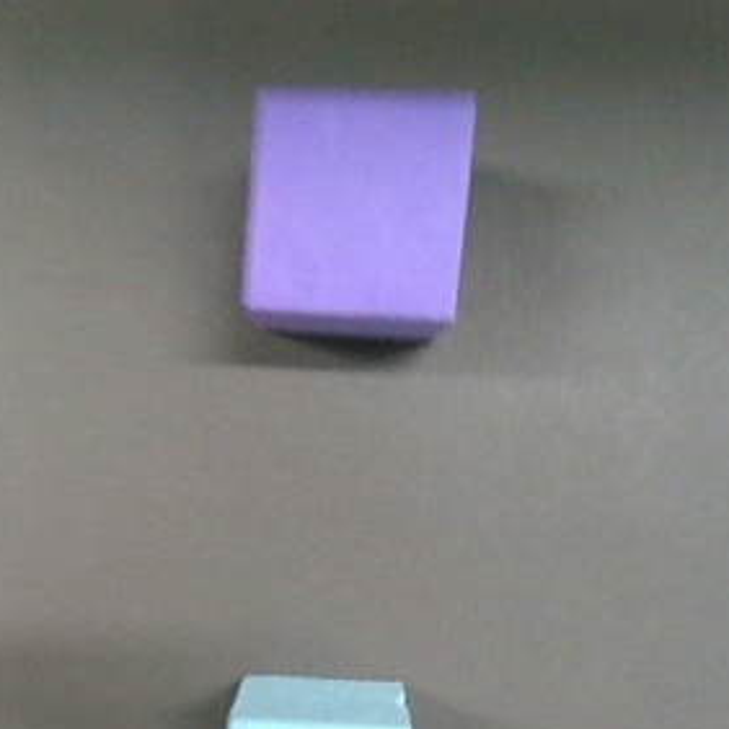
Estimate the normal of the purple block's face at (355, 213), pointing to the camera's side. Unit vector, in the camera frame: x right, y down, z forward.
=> (0.03, -0.08, -1.00)
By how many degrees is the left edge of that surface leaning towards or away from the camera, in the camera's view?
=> 1° towards.
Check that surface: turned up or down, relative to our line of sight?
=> Up.
